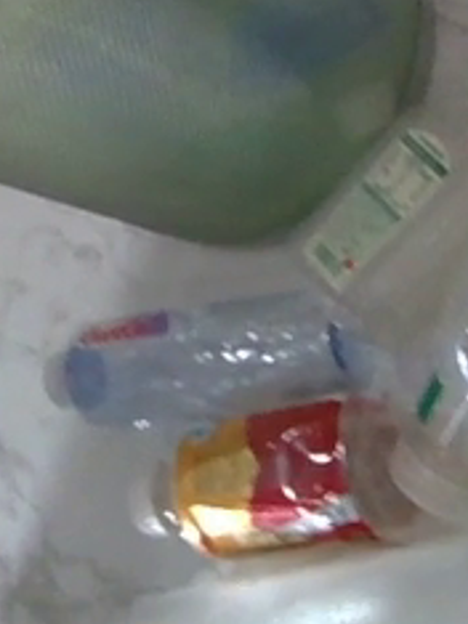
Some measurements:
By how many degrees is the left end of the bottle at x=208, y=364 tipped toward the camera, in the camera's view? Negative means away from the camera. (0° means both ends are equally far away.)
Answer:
-35
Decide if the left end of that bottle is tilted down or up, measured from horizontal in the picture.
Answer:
down
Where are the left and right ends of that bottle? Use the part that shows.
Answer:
x=47, y=394 and x=372, y=332
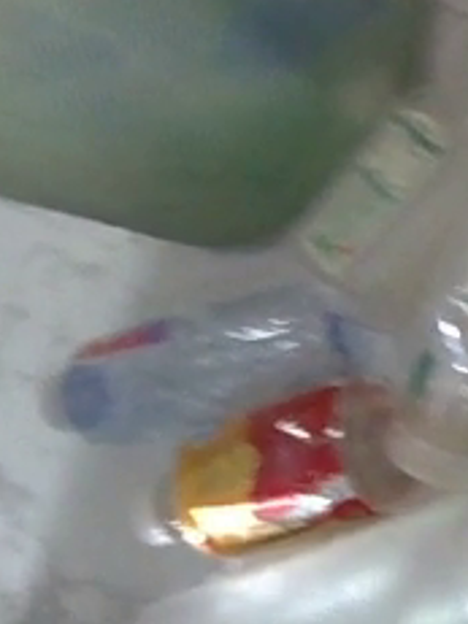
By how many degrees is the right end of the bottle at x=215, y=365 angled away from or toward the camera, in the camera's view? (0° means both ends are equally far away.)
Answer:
toward by 37°
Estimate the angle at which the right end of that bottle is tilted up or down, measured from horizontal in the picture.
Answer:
up by 17°
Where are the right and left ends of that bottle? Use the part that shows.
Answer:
x=371, y=318 and x=48, y=415
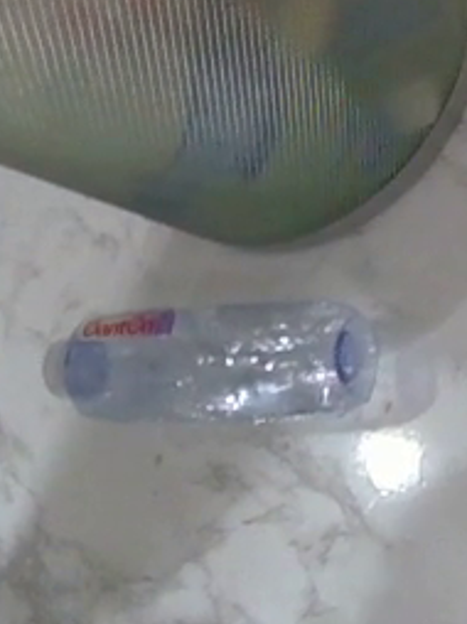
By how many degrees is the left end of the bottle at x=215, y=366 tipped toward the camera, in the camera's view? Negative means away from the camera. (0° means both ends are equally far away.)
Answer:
-36
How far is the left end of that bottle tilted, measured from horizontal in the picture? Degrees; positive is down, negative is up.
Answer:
1
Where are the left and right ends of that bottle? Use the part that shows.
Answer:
x=47, y=370 and x=380, y=361
